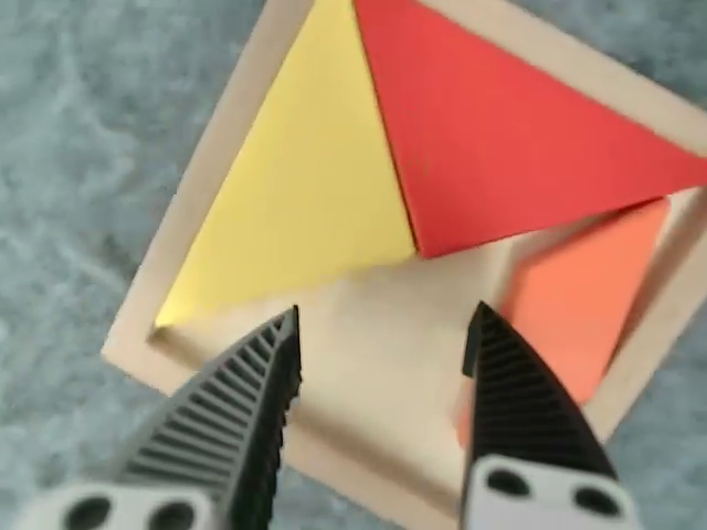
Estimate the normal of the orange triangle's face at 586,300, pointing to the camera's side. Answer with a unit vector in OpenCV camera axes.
(-0.07, 0.22, -0.97)
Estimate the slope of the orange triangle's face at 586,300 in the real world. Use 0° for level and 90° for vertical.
3°
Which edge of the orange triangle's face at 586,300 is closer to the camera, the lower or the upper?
the upper edge
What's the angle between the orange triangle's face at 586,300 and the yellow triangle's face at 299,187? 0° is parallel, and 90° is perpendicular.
1°
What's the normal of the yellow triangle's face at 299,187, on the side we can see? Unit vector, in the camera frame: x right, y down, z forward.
(-0.05, 0.23, -0.97)
